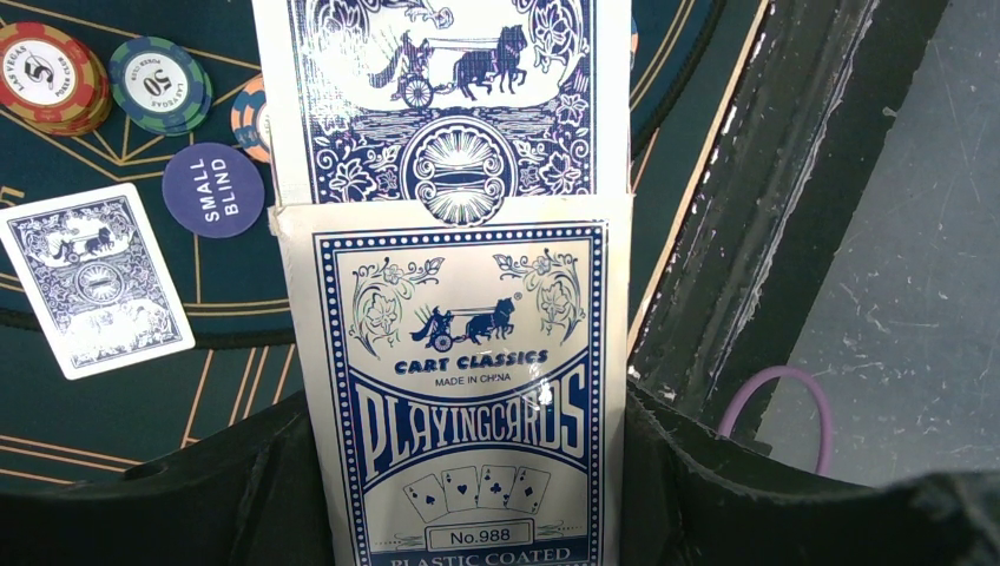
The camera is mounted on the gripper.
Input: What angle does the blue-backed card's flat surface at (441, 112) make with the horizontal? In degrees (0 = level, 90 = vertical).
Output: 3°
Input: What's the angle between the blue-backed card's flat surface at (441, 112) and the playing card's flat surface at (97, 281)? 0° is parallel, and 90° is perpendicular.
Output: 3°
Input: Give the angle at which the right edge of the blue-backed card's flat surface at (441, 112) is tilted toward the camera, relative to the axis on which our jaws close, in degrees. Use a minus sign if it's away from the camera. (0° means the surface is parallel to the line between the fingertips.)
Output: -8
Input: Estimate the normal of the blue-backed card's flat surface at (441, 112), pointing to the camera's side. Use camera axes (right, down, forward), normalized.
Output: (0.13, 0.18, -0.97)
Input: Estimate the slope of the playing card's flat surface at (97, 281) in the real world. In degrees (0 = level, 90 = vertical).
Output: 1°
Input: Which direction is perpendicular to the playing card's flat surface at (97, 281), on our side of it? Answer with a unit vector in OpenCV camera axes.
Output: (0.18, 0.19, -0.97)
